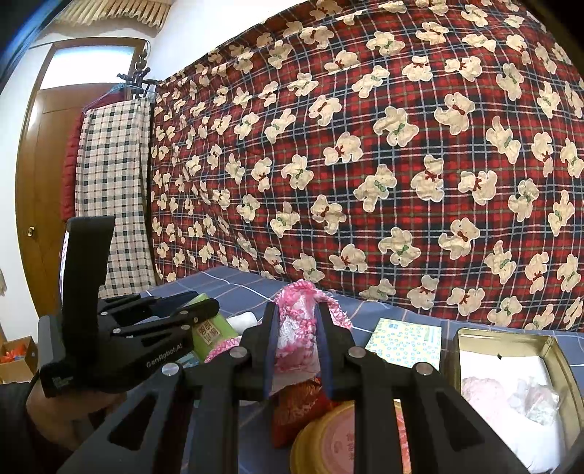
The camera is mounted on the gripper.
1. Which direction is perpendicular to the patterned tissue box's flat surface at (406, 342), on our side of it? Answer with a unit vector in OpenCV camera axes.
[-0.04, -0.98, -0.19]
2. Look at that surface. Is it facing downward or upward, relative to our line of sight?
up
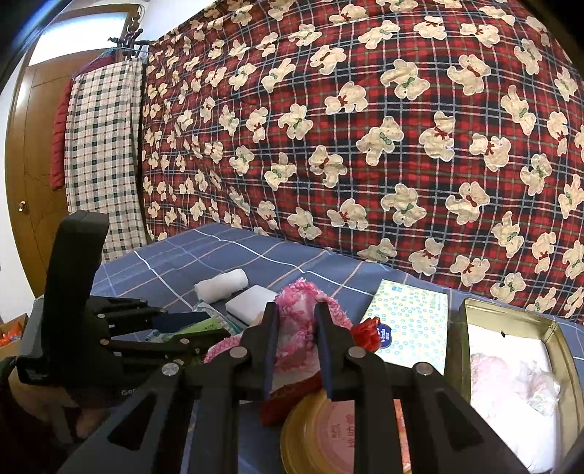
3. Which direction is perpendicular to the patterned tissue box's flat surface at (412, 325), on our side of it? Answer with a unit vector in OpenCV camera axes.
[-0.02, -0.92, -0.38]
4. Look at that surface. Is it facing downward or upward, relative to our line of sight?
up
